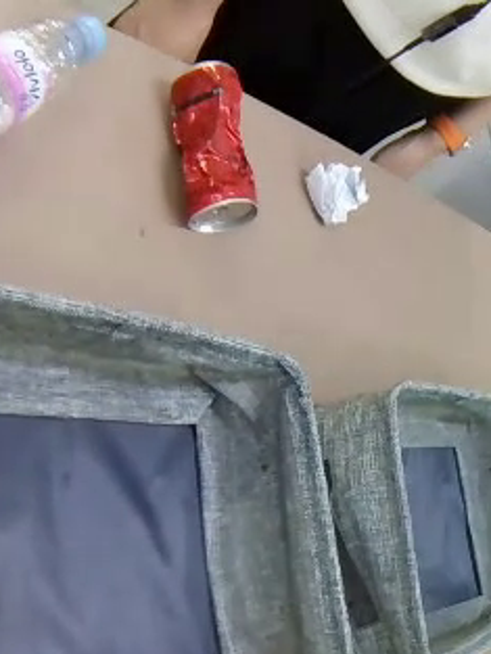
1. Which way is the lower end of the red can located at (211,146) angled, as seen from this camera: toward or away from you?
toward me
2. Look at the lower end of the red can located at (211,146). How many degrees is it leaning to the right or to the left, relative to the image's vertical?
8 deg to the right
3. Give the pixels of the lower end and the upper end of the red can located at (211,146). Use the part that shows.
(224,229) and (201,63)
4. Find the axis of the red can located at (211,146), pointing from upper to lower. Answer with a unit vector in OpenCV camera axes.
(0.20, 0.96, -0.18)
